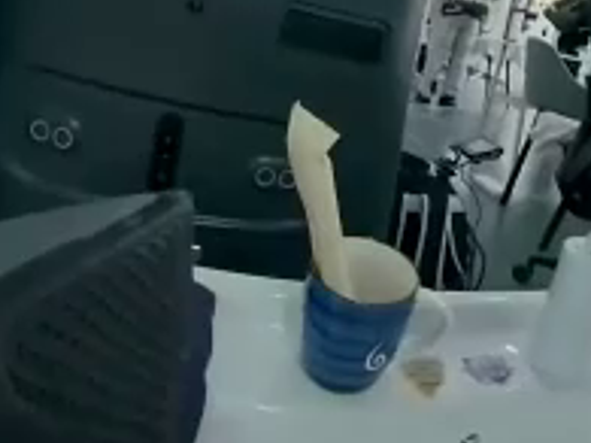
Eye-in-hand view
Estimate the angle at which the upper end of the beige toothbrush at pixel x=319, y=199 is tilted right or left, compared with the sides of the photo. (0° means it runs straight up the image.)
Left by 11°.
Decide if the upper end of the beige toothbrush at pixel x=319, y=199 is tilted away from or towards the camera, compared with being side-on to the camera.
Towards.
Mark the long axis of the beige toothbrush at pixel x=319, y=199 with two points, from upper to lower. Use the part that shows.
x=303, y=103 and x=340, y=299
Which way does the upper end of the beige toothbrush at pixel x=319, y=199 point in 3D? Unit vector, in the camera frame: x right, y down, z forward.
(-0.18, -0.83, -0.53)
